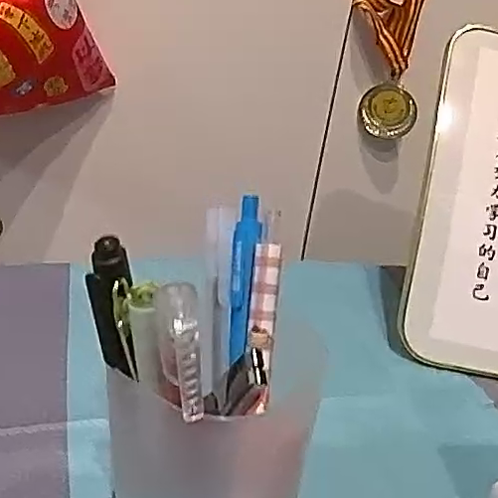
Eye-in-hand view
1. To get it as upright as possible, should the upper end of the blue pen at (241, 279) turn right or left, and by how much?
Turn it 3° right
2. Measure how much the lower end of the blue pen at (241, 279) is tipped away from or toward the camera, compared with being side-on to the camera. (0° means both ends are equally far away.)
6° toward
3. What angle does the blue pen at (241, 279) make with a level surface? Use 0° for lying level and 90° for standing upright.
58°
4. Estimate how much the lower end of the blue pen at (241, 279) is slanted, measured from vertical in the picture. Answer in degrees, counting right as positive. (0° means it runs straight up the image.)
-6
